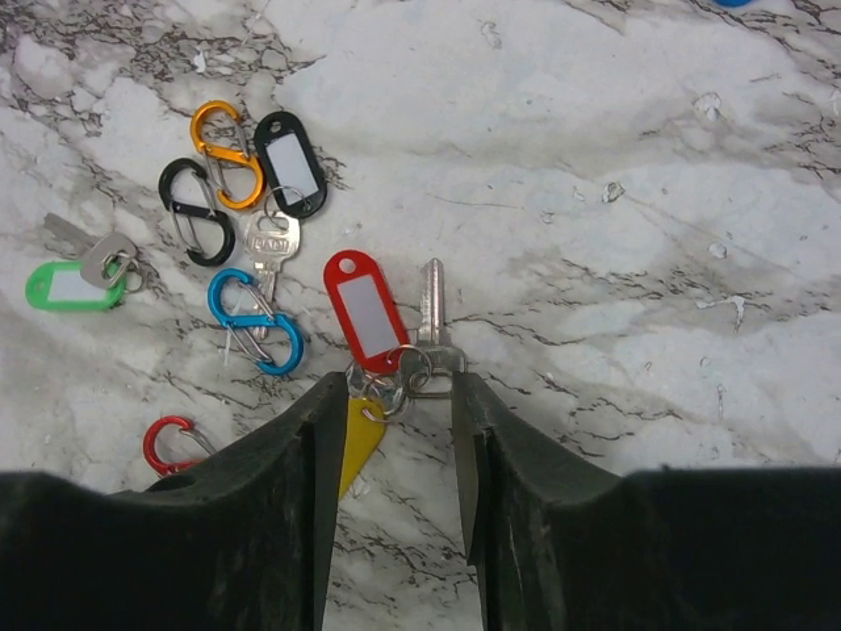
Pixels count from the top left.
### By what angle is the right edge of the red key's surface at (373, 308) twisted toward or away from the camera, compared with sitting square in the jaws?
2 deg away from the camera

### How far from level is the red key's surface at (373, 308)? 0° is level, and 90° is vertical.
14 deg

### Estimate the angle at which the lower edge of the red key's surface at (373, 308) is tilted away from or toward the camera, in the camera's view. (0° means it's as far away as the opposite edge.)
3 deg toward the camera

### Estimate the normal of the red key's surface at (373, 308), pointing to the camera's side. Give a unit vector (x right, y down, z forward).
(0.05, -0.04, -1.00)

